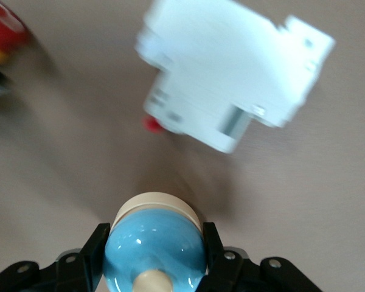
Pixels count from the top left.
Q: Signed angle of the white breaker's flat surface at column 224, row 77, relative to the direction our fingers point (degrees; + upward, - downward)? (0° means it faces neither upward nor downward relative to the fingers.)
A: -8
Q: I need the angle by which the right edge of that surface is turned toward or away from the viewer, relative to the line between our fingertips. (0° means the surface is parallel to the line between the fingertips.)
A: toward by 8°
